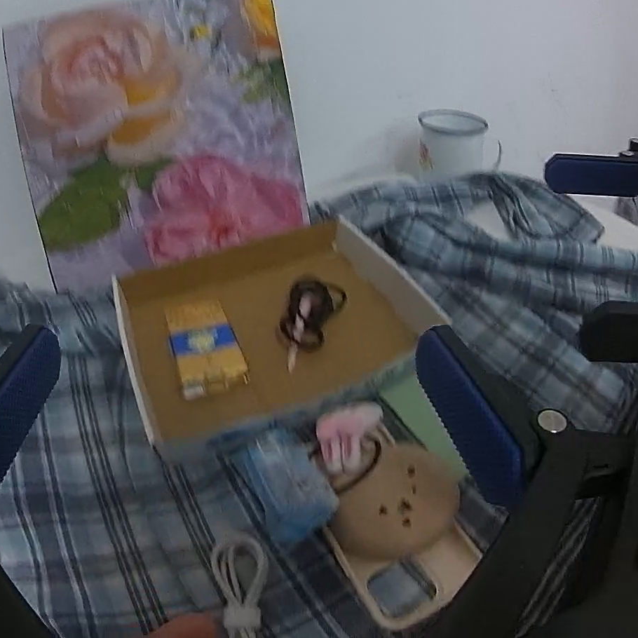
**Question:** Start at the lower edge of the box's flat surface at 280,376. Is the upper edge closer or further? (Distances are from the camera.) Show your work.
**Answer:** Normal (right, down, forward): (0.06, -0.69, -0.72)
Result: Further

